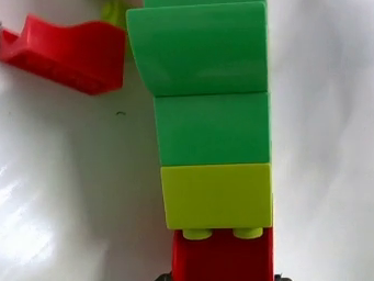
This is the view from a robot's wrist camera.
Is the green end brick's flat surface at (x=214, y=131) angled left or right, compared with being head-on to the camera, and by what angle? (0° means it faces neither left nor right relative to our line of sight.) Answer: 6 deg left
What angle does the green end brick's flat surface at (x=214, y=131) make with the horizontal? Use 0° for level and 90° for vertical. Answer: 58 deg
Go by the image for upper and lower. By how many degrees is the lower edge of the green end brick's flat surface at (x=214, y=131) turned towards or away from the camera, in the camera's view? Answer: 4 deg away
